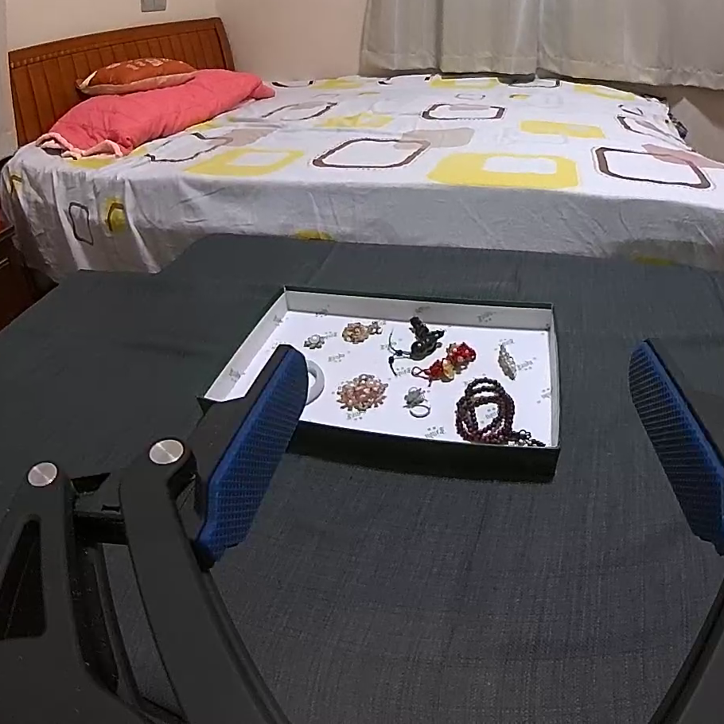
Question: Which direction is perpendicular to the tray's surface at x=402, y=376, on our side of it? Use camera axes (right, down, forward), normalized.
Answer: x=-0.13, y=-0.76, z=-0.64

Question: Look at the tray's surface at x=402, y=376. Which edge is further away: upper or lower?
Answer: Upper.

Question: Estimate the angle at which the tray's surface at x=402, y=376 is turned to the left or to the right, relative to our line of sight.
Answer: 7° left.

